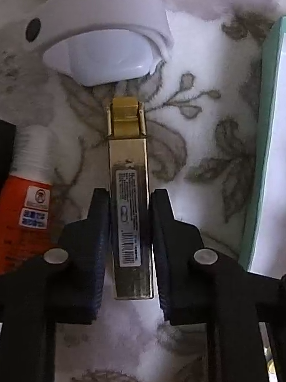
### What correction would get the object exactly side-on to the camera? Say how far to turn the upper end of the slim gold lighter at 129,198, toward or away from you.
Turn it 6° away from me.

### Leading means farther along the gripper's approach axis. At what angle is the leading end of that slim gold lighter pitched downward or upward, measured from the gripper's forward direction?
65° upward.

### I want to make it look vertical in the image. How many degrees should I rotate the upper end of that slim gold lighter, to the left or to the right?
Turn it 2° to the right.

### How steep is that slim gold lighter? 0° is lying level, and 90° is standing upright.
3°.

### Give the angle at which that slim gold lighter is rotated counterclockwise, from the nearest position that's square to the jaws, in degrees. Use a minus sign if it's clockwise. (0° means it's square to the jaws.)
2

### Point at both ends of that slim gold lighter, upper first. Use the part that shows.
126,96 and 132,299

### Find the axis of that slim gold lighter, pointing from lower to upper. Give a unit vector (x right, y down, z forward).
(-0.03, -1.00, -0.07)

